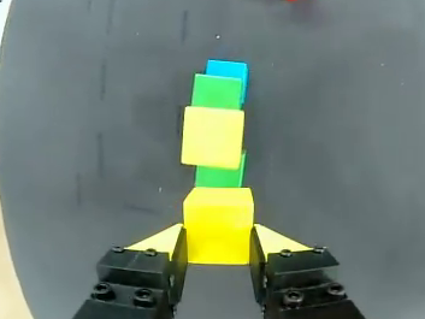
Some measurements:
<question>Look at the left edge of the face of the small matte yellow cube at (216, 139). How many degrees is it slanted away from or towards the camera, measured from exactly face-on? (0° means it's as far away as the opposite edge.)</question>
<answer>7° away.</answer>
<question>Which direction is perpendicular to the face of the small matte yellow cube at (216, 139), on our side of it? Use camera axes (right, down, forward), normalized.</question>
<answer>(-0.14, 0.10, -0.99)</answer>
